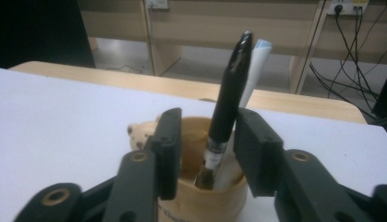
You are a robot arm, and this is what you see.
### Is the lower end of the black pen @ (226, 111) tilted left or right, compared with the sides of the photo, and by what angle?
Left by 16°.

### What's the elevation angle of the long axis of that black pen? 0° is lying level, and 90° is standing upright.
77°.

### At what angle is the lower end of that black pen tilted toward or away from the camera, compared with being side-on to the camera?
Away from the camera by 29°.

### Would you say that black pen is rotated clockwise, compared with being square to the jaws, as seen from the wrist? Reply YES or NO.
YES

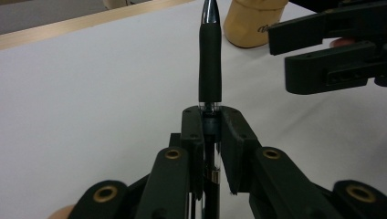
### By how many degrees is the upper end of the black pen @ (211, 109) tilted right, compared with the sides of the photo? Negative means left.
-1

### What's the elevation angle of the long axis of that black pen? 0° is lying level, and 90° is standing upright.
42°.

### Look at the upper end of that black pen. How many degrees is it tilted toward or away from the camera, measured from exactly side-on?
Toward the camera by 2°.

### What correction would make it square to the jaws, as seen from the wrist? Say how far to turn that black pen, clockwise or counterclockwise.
Turn it clockwise by 1°.

